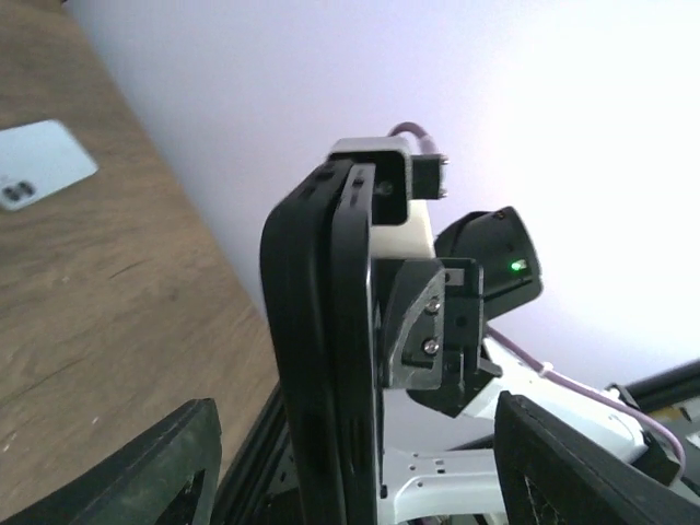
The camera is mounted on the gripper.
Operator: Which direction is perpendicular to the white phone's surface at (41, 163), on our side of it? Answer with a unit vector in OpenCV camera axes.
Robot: (0.85, -0.47, -0.26)
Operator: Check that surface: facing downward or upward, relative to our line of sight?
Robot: Up.
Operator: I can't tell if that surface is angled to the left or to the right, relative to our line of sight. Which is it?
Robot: Right.
